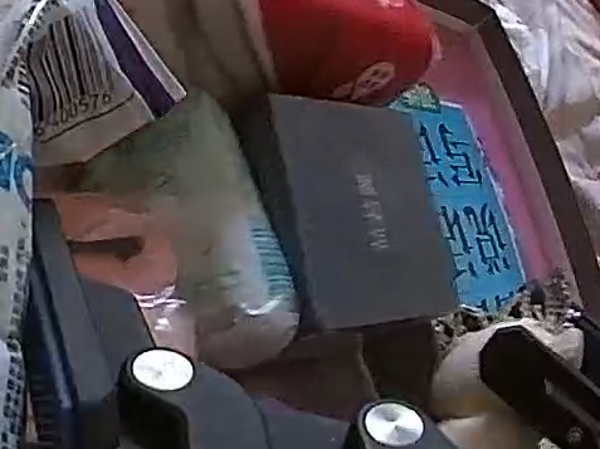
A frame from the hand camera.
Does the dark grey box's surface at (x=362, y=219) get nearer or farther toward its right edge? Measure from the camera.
farther
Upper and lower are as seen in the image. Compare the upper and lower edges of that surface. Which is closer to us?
lower
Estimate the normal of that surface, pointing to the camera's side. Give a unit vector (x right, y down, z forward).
x=0.66, y=-0.34, z=-0.66
